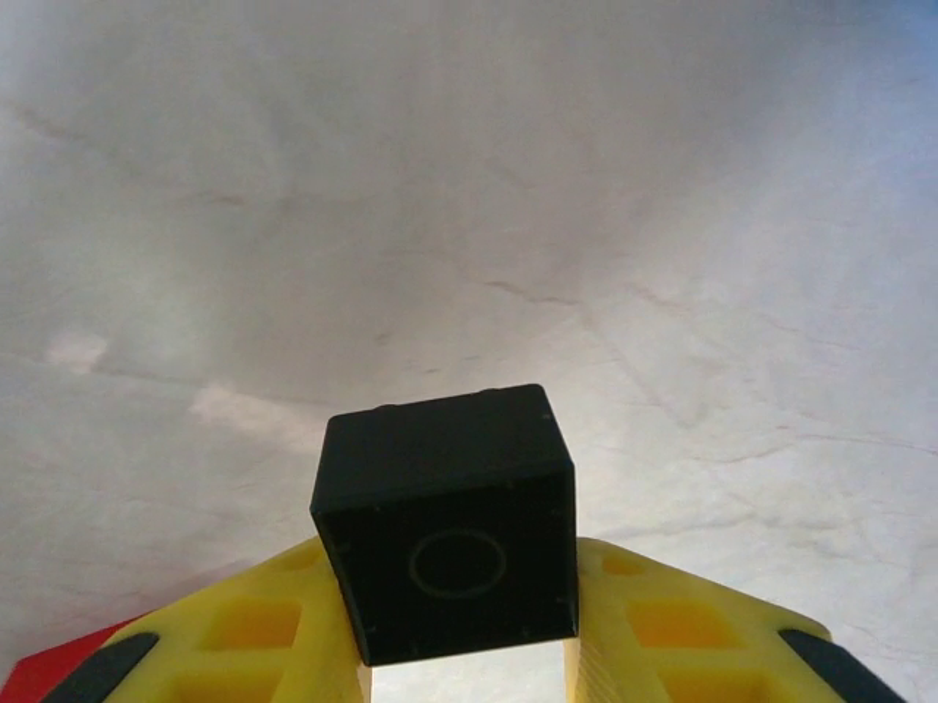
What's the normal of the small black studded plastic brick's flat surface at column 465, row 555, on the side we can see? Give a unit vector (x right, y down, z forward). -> [0.08, 0.36, -0.93]
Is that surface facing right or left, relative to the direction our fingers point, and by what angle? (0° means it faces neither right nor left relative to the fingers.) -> 4 degrees right
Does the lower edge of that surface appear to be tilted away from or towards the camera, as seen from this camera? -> Away
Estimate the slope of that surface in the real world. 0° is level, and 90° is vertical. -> 8 degrees
